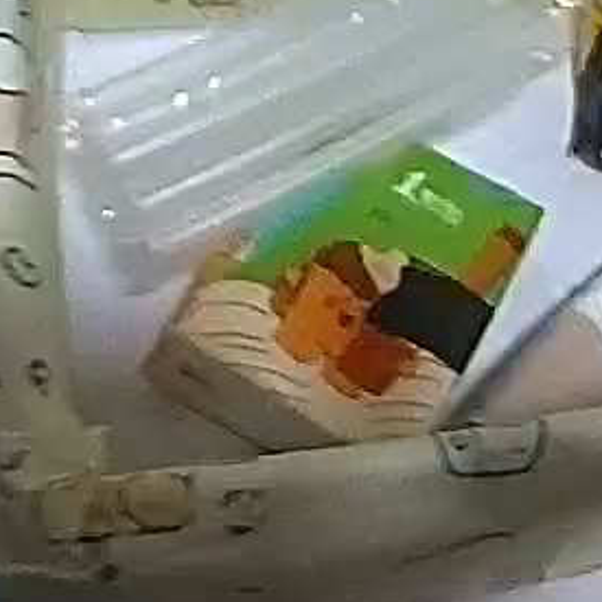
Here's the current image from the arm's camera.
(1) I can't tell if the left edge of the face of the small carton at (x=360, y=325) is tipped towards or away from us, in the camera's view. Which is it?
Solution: towards
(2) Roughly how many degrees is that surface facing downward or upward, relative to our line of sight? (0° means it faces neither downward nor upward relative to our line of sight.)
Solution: up by 20 degrees
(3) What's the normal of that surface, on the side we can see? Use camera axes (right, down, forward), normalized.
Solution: (0.32, -0.33, -0.89)
